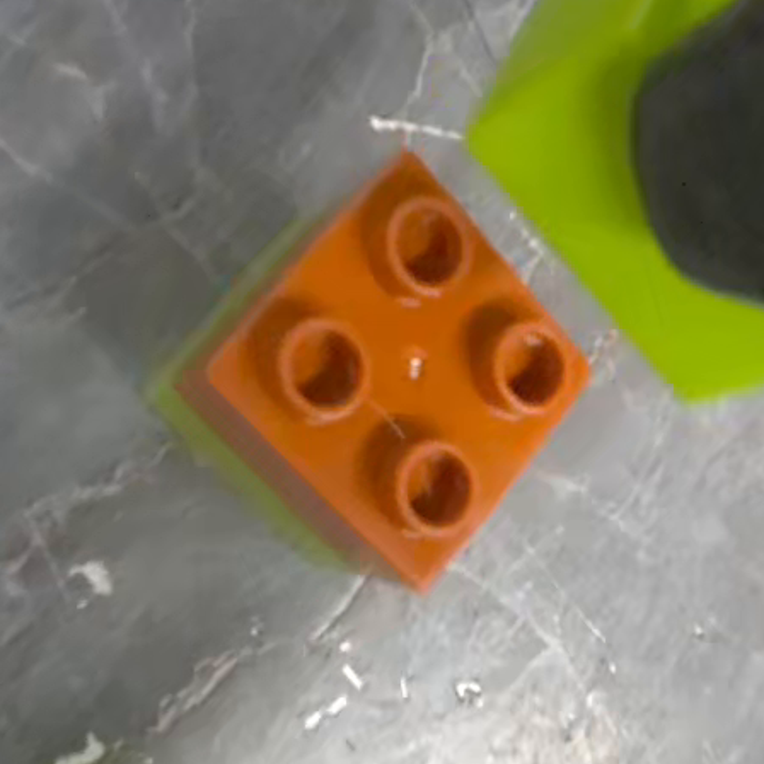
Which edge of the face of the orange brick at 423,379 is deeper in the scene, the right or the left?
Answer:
The right edge.
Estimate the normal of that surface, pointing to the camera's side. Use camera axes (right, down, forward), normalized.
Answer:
[0.26, -0.05, -0.97]
